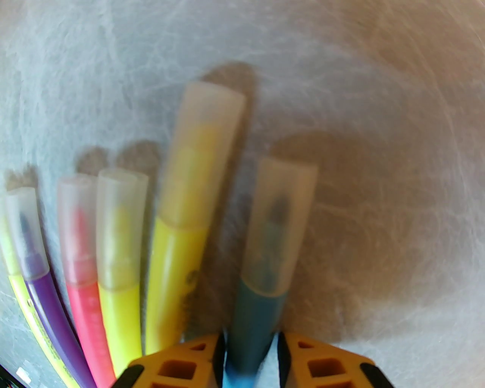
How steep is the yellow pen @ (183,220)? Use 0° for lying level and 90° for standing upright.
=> 6°.
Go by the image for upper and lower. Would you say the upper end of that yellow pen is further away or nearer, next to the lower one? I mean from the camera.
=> Nearer.
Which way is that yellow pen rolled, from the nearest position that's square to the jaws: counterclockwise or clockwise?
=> Clockwise.
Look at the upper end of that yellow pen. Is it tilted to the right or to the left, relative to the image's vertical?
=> To the right.
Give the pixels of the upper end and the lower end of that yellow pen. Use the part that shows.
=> (218,85) and (162,356)
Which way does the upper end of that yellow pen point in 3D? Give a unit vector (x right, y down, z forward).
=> (0.26, -0.96, -0.14)
